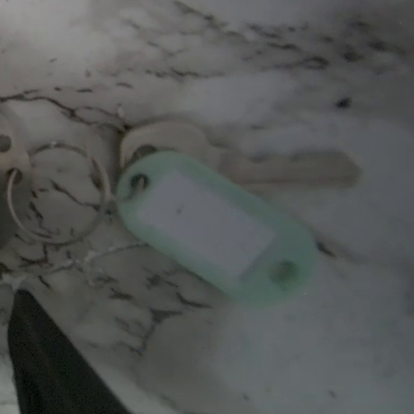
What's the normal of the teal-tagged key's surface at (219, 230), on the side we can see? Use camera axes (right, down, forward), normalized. x=0.50, y=0.29, z=-0.82
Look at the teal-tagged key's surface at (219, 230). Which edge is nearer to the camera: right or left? The left edge
